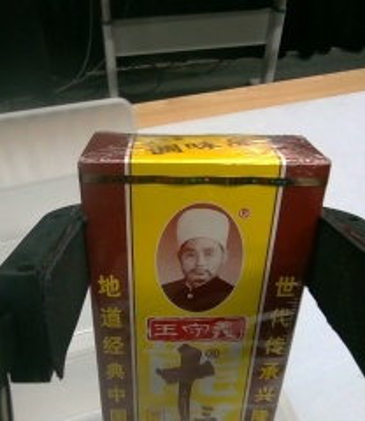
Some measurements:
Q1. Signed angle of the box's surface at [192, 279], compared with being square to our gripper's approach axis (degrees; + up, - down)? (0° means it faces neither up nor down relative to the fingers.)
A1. -5

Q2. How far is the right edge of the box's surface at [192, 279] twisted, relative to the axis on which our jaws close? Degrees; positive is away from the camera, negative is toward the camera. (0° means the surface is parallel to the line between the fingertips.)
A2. 0

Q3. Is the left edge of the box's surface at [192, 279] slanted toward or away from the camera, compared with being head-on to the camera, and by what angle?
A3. Toward by 4 degrees

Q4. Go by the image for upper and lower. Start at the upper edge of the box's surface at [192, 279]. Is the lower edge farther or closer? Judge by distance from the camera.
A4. Farther

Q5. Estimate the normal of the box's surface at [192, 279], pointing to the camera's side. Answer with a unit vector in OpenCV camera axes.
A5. x=0.04, y=0.38, z=-0.92

